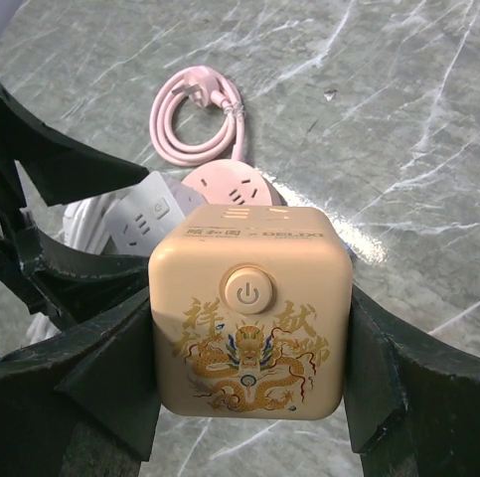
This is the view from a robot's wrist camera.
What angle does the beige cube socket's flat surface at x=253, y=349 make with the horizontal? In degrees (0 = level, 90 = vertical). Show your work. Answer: Normal (right, down, forward): x=-0.08, y=0.23, z=-0.97
Up: x=-0.42, y=-0.21, z=-0.88
Result: 33°
